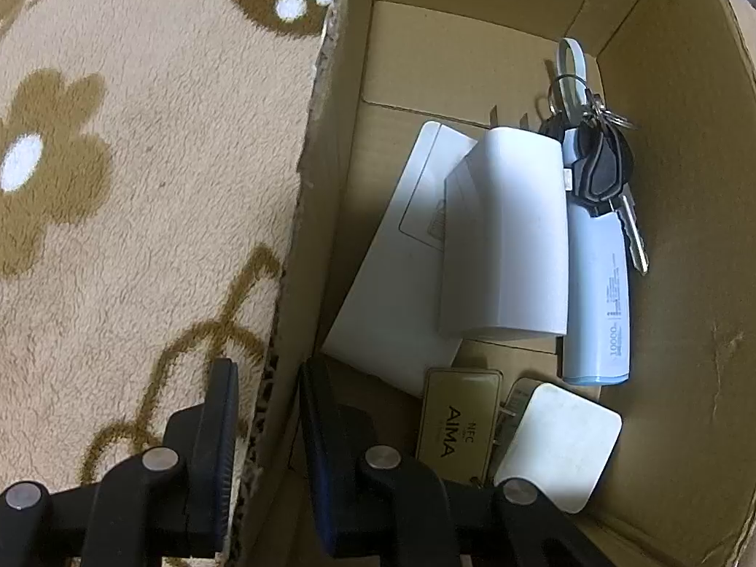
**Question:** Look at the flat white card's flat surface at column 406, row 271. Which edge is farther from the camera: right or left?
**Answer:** the right edge

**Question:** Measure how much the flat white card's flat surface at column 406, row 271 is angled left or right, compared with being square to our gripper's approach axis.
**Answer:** 9° left

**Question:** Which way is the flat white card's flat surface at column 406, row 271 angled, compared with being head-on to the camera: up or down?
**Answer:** up

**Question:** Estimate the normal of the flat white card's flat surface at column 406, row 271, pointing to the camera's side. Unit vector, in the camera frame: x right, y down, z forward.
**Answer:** (0.12, -0.16, -0.98)

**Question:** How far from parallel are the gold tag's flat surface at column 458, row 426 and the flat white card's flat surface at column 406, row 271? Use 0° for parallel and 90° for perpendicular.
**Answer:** 9°

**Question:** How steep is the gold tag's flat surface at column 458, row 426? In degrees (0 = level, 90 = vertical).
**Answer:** 9°

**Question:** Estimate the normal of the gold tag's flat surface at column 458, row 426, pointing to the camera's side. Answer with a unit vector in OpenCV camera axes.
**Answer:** (-0.01, -0.08, -1.00)

